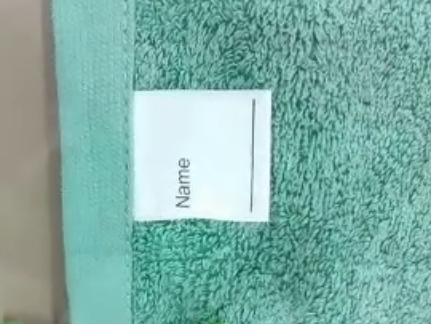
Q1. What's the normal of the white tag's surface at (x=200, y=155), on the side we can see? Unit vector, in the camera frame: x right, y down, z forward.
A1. [0.21, 0.30, -0.93]

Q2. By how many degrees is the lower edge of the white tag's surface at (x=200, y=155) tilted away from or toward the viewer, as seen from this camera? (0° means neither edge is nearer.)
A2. 17° away from the viewer.

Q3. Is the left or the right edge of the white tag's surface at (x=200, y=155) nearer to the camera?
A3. The left edge.

